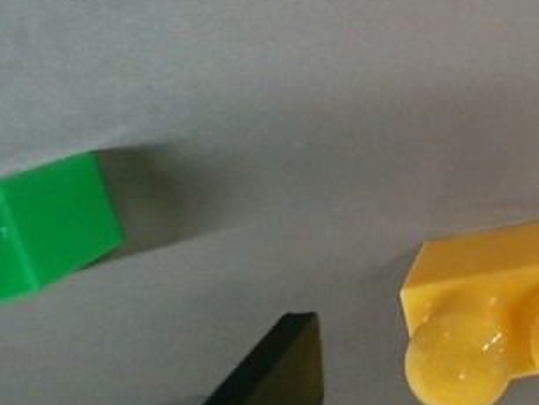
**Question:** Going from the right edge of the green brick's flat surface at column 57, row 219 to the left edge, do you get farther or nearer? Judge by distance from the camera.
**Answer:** nearer

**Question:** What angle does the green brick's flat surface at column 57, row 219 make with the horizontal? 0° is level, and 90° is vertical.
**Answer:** 90 deg

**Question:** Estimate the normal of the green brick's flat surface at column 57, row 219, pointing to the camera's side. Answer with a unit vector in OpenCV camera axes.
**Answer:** (0.87, -0.24, -0.42)

